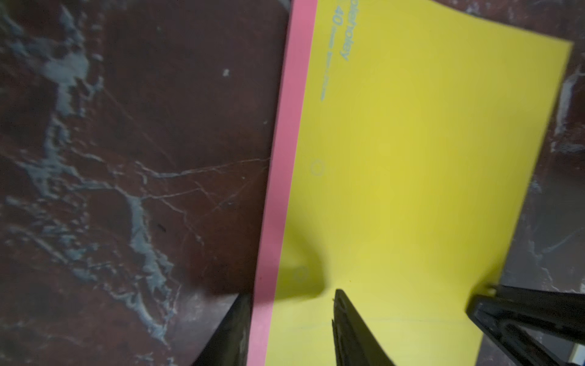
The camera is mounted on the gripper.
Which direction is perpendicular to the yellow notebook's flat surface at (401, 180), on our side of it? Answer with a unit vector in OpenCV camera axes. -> x=0.20, y=0.18, z=-0.96
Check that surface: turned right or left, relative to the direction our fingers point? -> right
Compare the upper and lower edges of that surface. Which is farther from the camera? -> the lower edge
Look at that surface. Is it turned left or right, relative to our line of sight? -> right
